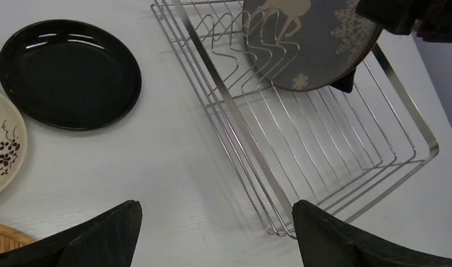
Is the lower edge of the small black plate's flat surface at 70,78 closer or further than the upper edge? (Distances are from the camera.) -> closer
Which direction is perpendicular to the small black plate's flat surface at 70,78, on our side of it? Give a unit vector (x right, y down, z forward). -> x=0.39, y=-0.41, z=-0.83
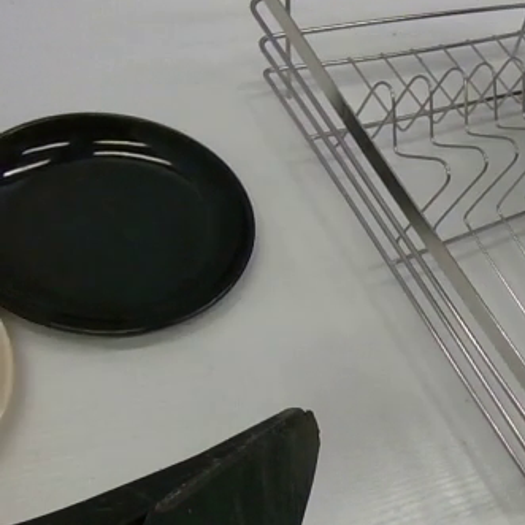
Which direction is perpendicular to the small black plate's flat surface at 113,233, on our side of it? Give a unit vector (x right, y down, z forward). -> x=0.08, y=-0.51, z=-0.86
